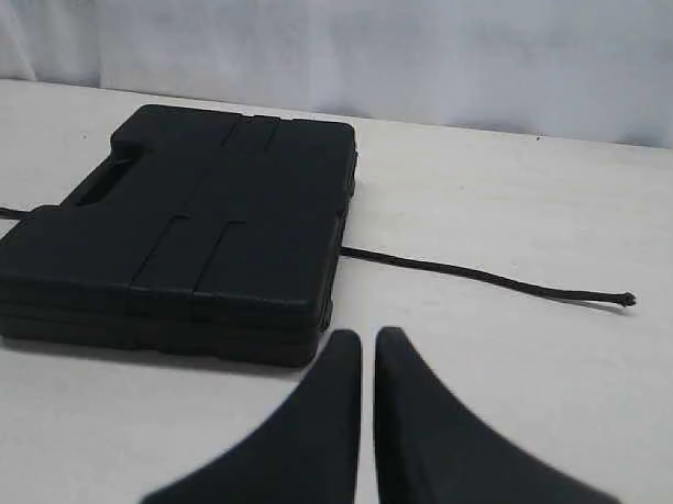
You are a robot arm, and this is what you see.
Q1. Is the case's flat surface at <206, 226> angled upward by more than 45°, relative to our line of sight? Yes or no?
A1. yes

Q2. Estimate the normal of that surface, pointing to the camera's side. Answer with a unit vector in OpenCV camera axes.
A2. (0.04, -0.81, -0.59)

